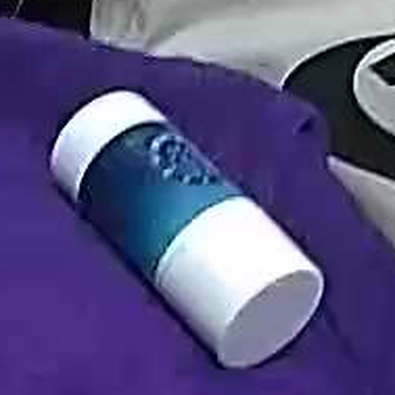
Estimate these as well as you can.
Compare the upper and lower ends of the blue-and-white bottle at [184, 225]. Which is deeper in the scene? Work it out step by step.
Ends: upper [75, 110]; lower [288, 345]
Axis, lower to upper (right, down, forward): x=-0.61, y=-0.65, z=0.46
Result: upper
